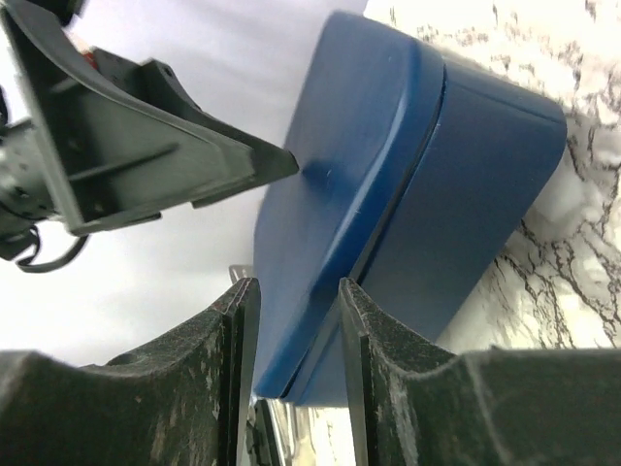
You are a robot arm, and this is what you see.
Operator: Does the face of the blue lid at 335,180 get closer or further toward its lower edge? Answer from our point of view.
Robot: closer
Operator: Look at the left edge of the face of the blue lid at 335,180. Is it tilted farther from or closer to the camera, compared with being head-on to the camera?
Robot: farther from the camera
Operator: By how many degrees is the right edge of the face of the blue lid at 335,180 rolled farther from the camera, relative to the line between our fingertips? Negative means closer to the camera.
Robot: -65
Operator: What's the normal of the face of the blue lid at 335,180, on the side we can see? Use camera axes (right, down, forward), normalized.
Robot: [-0.92, -0.25, -0.31]
